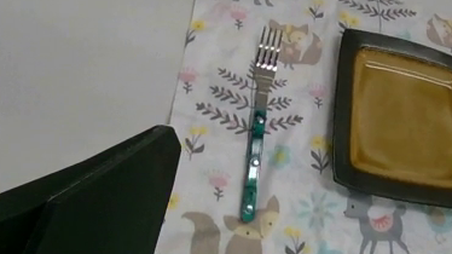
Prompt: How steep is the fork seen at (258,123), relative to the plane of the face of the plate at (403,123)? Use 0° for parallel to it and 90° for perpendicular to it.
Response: 1 degree.

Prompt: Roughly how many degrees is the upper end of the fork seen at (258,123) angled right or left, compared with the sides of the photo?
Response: 7 degrees right.

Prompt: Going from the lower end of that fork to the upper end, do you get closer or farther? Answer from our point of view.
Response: Farther.

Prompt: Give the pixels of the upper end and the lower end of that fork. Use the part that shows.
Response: (269,29) and (246,222)

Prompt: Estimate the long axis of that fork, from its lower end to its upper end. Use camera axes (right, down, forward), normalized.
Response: [0.13, -0.91, 0.38]

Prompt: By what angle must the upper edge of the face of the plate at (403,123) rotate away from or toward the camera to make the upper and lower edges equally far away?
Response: Turn it 24 degrees toward the camera.

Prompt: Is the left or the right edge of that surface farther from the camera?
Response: Right.

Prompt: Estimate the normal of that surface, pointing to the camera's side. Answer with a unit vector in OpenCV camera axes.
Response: [0.15, -0.35, -0.93]

